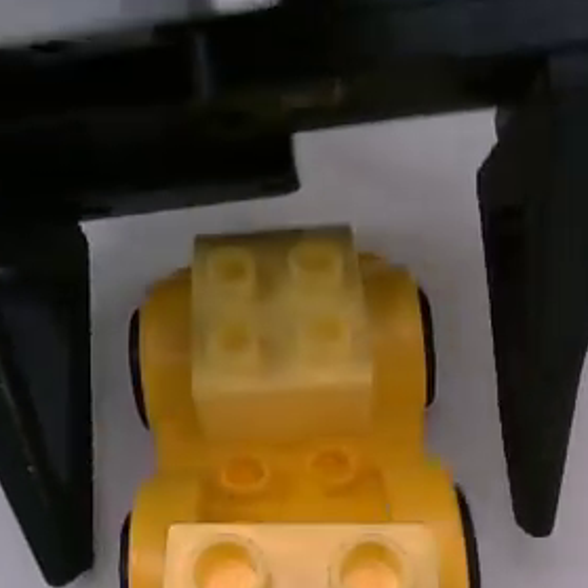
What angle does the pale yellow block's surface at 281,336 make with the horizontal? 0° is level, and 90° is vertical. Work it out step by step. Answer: Normal (right, down, forward): (-0.06, -0.57, -0.82)
Up: (-0.06, -0.65, -0.76)
Result: 6 degrees.
